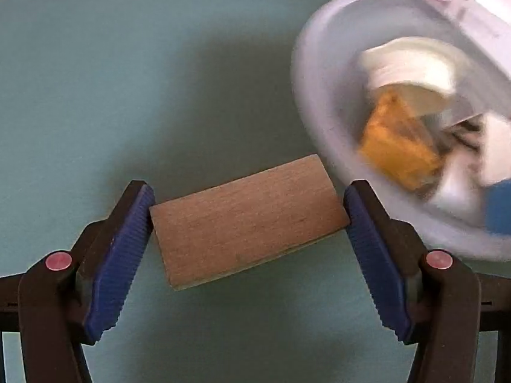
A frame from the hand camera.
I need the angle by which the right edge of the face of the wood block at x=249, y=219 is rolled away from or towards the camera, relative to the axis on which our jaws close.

1° away

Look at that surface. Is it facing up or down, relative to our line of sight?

up

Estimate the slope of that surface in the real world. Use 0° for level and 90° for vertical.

5°

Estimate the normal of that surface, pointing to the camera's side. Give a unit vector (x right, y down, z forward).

[0.04, -0.38, -0.92]

